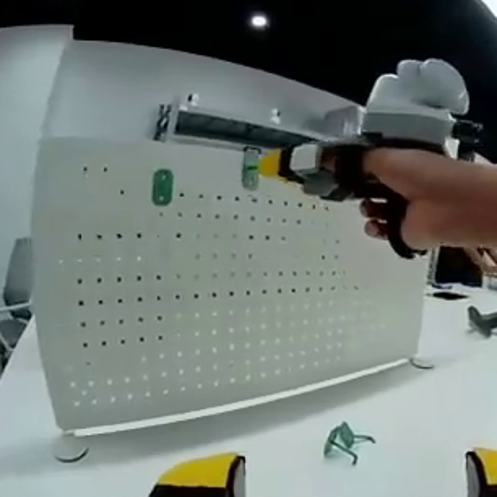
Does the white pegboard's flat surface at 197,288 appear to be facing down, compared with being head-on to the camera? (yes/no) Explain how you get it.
Normal (right, down, forward): [0.43, 0.08, -0.90]
Result: yes
